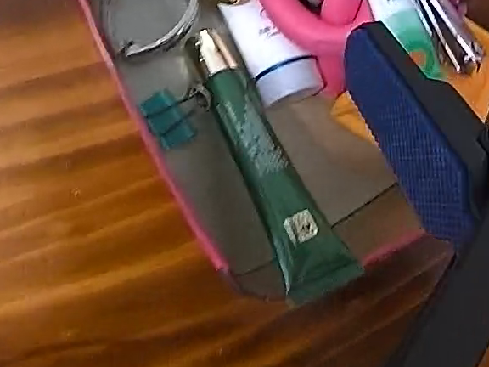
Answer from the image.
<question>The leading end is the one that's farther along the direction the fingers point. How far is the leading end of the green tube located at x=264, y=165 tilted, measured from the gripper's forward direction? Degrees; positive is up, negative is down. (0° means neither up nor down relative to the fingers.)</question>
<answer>20</answer>
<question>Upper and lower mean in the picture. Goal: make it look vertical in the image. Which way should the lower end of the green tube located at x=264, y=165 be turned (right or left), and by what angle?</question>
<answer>turn it 26 degrees left</answer>
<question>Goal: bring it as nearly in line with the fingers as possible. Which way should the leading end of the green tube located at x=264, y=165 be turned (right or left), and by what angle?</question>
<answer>turn it 17 degrees right</answer>
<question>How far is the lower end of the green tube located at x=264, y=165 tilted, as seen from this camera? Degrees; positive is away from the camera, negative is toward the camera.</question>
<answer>-17</answer>
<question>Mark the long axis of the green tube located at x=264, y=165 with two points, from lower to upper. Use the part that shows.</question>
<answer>x=326, y=294 and x=201, y=33</answer>
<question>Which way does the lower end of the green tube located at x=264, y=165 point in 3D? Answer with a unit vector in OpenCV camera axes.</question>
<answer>(0.39, 0.88, -0.26)</answer>
